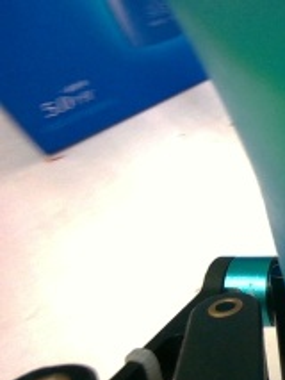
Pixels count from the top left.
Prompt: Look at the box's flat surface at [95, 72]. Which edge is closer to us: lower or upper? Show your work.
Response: Normal (right, down, forward): (0.43, 0.46, -0.78)
Result: upper

